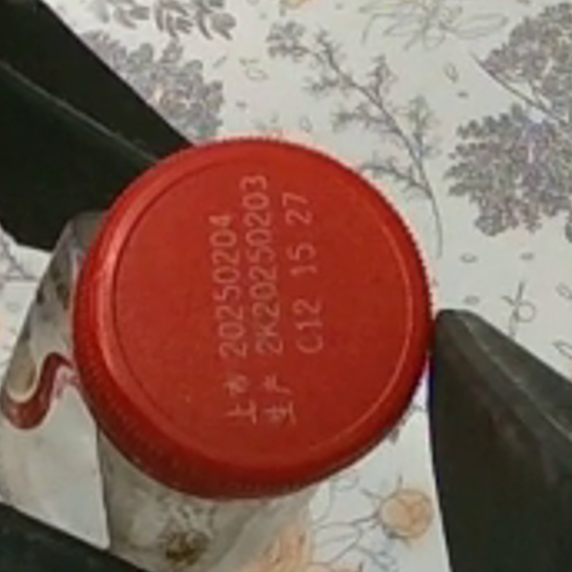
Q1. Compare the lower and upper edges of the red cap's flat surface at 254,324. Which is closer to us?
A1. lower

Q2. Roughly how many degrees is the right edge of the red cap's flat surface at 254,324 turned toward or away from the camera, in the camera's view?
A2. 8 deg away

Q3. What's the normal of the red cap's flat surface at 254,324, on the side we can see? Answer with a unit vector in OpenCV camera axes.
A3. x=0.15, y=-0.26, z=-0.95

